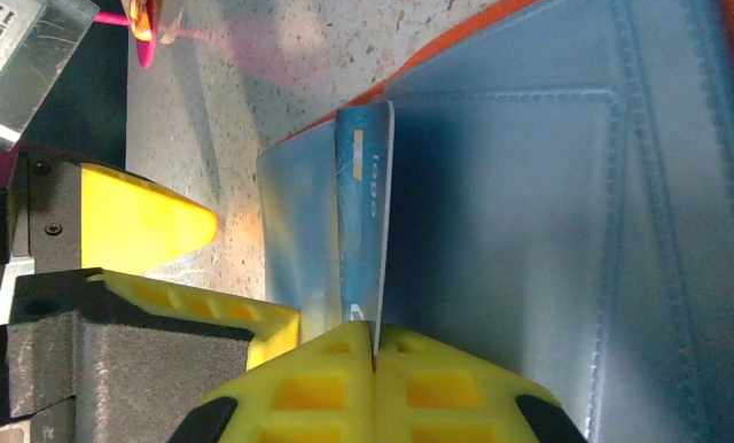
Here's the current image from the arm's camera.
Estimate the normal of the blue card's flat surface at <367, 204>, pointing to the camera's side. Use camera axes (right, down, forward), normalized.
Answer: x=-0.75, y=0.08, z=-0.66
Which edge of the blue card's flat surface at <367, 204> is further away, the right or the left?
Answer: left
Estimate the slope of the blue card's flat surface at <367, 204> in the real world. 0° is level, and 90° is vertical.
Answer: 6°
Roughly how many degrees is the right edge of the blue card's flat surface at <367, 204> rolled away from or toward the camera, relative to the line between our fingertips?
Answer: toward by 47°
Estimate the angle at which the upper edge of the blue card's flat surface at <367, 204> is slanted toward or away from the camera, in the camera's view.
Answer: toward by 4°
